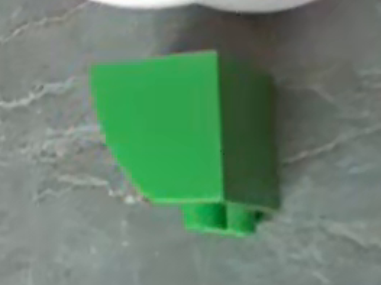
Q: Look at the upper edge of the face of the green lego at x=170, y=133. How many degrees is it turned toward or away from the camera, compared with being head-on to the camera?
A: 7 degrees away from the camera.
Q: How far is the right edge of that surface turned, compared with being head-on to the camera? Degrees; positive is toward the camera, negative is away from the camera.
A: 25
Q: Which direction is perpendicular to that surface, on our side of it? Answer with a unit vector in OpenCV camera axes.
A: [-0.41, -0.10, -0.91]
